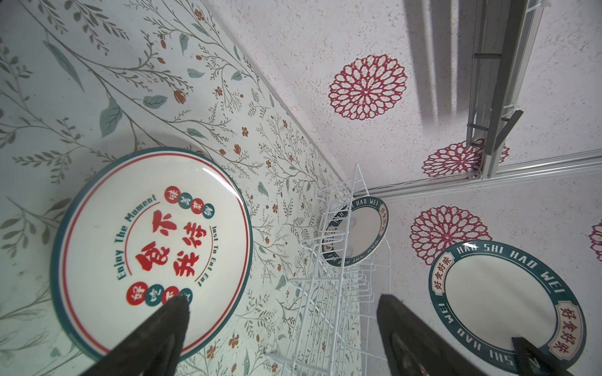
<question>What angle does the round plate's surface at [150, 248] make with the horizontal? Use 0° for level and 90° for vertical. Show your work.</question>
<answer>Normal (right, down, forward): [0.85, -0.17, -0.51]
Up: [0.86, -0.17, -0.48]
Result: 1 deg</answer>
